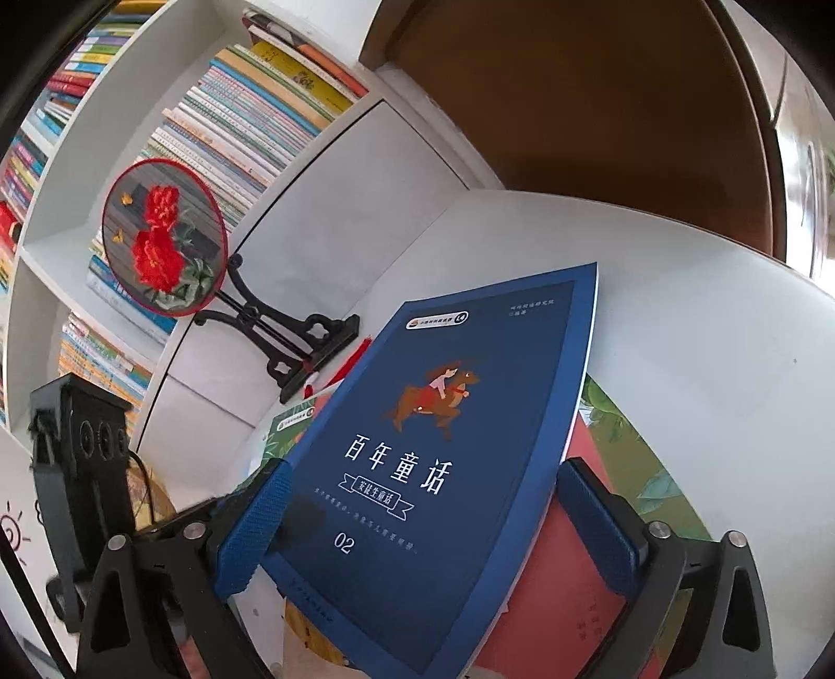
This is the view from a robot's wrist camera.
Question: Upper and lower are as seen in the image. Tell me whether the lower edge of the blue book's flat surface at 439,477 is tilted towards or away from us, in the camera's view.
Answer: towards us

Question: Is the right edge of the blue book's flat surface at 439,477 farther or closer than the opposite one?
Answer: closer

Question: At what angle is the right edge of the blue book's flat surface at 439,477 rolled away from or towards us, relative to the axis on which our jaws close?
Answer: 31 degrees towards us

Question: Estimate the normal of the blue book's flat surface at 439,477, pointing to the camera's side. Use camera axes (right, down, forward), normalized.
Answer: [-0.53, -0.68, -0.51]

